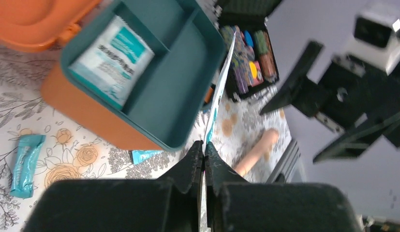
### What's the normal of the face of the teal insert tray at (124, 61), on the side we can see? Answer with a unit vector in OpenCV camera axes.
(0.75, -0.12, -0.65)

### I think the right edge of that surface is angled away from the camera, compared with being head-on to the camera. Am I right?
yes

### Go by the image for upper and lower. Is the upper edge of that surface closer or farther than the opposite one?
farther

